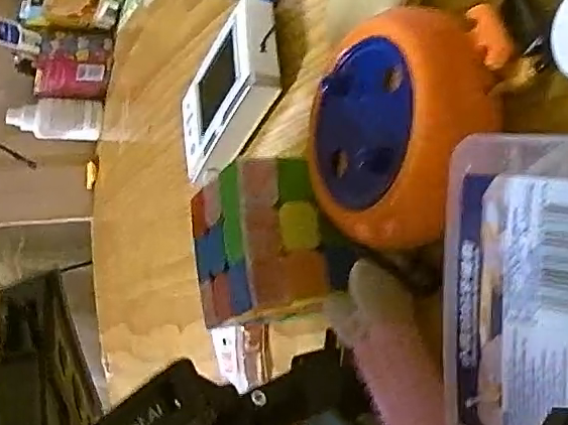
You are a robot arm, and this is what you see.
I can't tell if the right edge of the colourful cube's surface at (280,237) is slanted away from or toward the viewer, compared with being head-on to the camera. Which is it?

Away from the viewer

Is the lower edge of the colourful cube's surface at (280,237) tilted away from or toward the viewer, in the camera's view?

Toward the viewer

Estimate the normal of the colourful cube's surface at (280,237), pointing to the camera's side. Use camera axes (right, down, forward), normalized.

x=0.45, y=-0.28, z=-0.85

